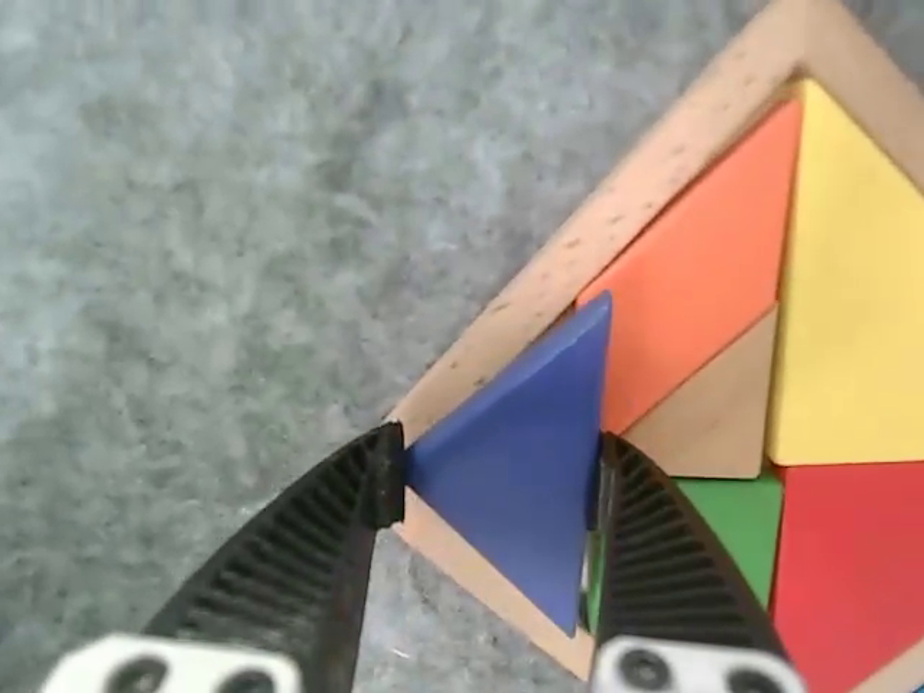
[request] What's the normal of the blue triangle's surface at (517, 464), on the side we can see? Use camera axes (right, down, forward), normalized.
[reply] (-0.02, 0.32, -0.95)
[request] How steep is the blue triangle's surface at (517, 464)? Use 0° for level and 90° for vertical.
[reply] 6 degrees
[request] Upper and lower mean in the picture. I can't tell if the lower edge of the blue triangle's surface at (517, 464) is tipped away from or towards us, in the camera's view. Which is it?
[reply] Away
